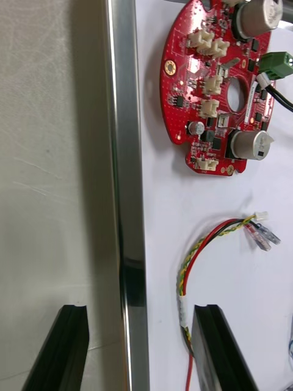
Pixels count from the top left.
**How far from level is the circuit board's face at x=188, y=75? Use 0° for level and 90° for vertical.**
2 degrees

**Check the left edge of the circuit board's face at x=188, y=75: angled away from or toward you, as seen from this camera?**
toward

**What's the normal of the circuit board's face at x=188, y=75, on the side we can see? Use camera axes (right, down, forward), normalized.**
x=0.48, y=0.20, z=-0.85

